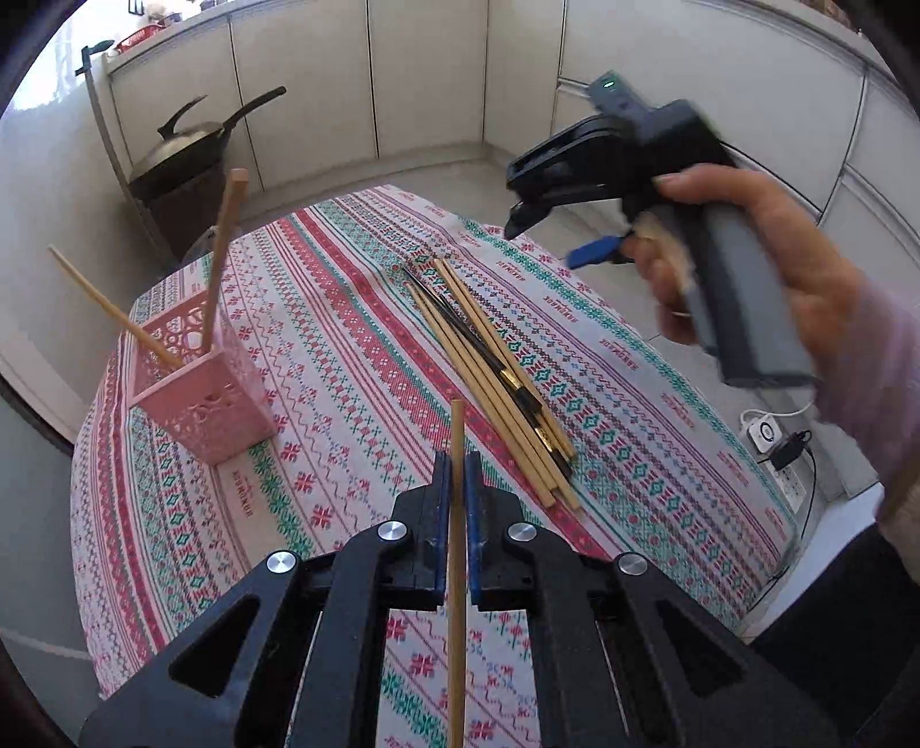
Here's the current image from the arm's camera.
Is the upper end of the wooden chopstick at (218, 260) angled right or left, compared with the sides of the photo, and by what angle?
11° right
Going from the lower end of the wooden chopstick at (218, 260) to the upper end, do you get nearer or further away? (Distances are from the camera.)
Nearer
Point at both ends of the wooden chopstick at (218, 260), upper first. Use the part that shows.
(242, 168) and (206, 354)
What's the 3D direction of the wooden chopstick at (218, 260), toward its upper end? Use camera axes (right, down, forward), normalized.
(0.61, -0.43, -0.66)
